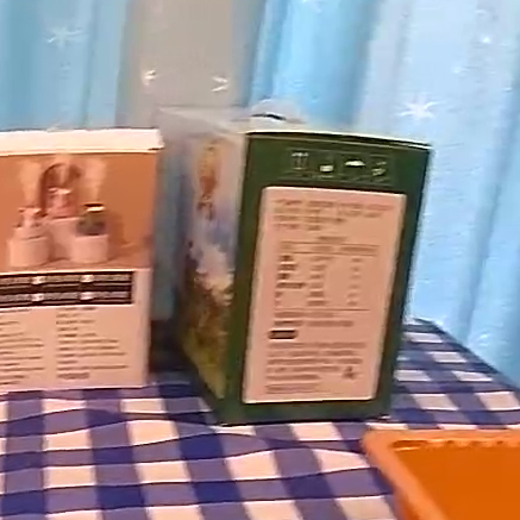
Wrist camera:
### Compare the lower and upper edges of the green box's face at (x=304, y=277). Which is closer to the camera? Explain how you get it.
Normal (right, down, forward): (0.27, 0.24, -0.93)
Result: the upper edge

